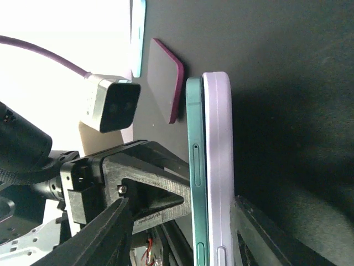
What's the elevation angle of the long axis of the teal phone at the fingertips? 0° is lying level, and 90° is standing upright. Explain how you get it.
Ends: upper <193, 77>; lower <202, 265>
Axis, lower to upper (right, down, forward): (-0.05, -1.00, -0.01)
Up: (-0.94, 0.06, -0.33)
Result: 0 degrees
